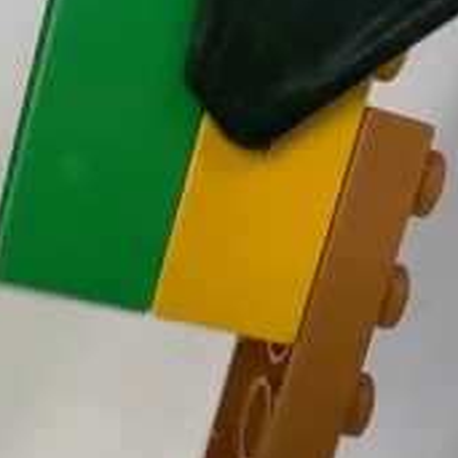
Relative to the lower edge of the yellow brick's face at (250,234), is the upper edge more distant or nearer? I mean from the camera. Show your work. Normal (right, down, forward): [0.18, 0.24, -0.95]
Result: nearer
